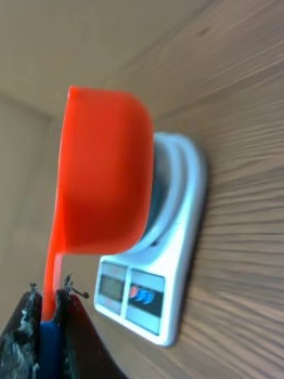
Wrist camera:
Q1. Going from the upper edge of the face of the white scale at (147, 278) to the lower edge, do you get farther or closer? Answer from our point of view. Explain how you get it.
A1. Normal (right, down, forward): [-0.82, -0.25, -0.51]
Result: Closer.

